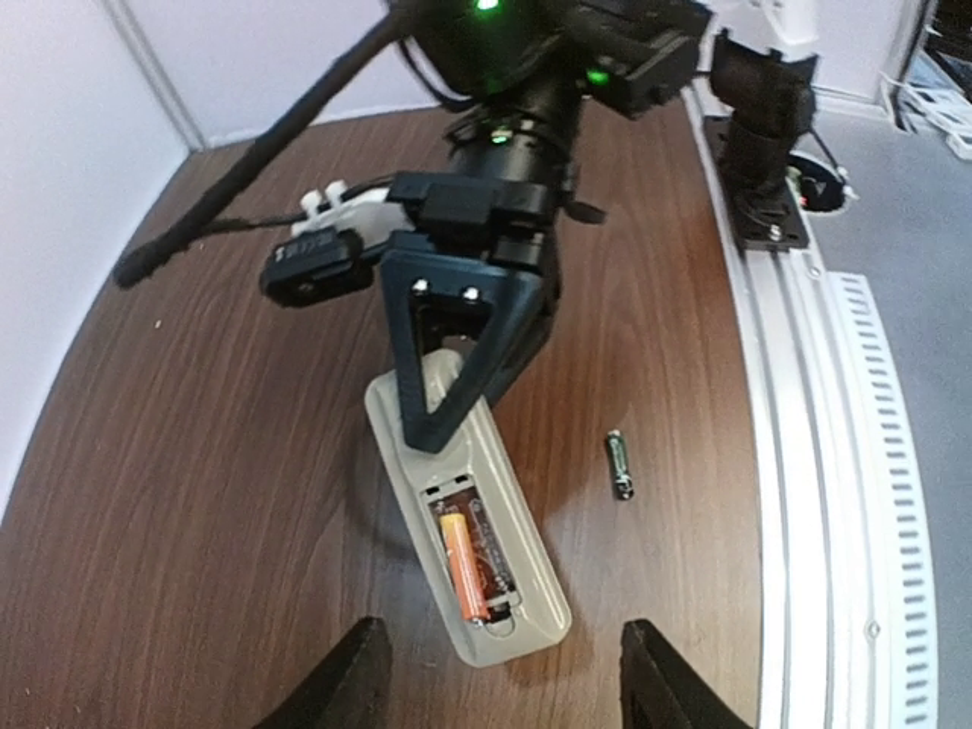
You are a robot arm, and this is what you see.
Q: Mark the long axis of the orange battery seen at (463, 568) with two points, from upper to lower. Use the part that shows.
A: (451, 513) and (477, 623)
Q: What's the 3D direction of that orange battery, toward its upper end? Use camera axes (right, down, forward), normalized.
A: [-0.23, -0.87, 0.43]
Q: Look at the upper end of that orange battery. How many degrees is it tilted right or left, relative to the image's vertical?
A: Left by 13 degrees
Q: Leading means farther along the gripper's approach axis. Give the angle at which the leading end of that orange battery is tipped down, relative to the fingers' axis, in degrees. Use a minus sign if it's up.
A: -42
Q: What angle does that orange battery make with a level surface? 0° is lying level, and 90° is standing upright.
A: 8 degrees
